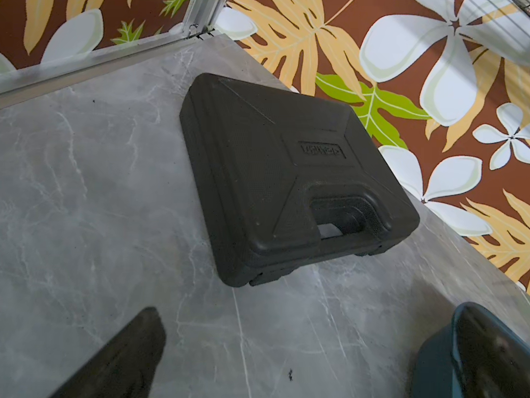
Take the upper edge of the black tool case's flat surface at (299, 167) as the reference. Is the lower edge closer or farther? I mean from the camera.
Closer

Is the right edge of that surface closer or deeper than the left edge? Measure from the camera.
Deeper

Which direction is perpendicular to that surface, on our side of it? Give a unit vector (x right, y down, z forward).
[0.46, -0.55, -0.70]

